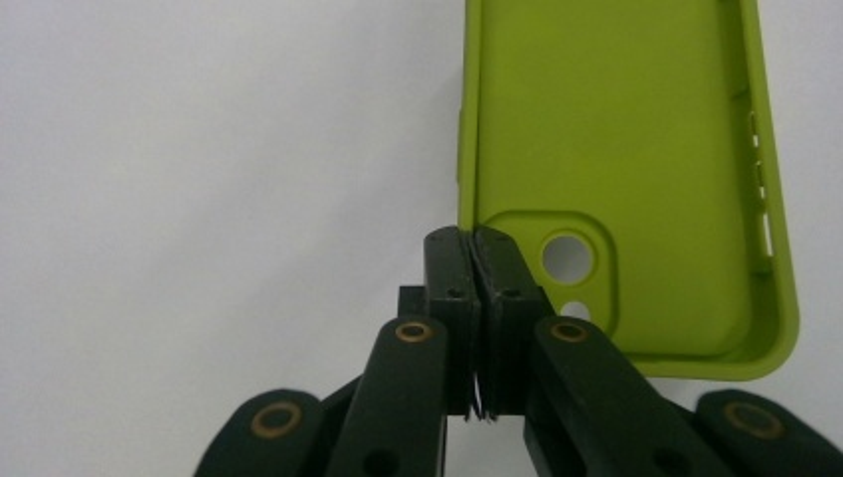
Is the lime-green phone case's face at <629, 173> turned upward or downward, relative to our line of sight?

Upward

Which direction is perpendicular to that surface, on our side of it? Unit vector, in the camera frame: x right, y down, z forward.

x=-0.08, y=-0.13, z=-0.99

